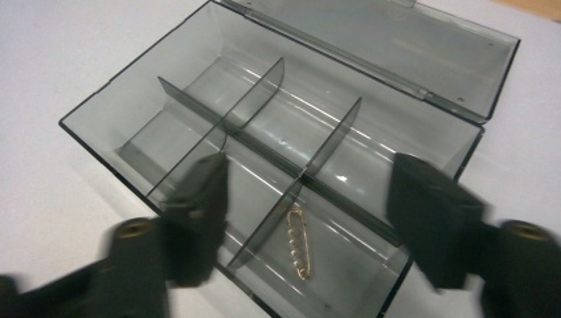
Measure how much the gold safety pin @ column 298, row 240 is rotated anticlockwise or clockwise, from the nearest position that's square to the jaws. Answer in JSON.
{"direction": "anticlockwise", "degrees": 9}

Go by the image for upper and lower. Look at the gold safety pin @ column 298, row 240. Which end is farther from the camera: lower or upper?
Upper.

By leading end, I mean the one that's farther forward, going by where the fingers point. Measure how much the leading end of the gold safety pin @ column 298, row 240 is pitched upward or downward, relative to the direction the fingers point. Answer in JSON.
{"direction": "up", "degrees": 47}

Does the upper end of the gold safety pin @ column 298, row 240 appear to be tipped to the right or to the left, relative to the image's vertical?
Left.

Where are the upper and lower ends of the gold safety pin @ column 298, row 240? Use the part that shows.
column 293, row 203 and column 303, row 279

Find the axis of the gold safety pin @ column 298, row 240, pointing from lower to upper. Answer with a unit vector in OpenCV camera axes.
[-0.12, -0.90, 0.41]

